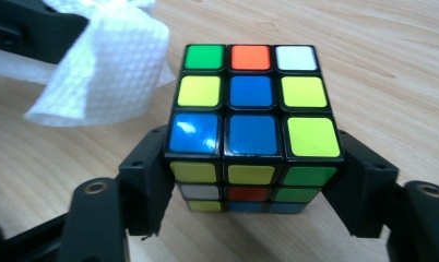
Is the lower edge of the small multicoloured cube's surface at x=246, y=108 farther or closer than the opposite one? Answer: closer
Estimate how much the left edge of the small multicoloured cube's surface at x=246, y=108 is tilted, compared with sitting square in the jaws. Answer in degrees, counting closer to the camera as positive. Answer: -2
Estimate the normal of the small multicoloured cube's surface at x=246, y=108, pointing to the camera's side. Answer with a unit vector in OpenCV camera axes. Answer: [-0.03, -0.54, -0.84]
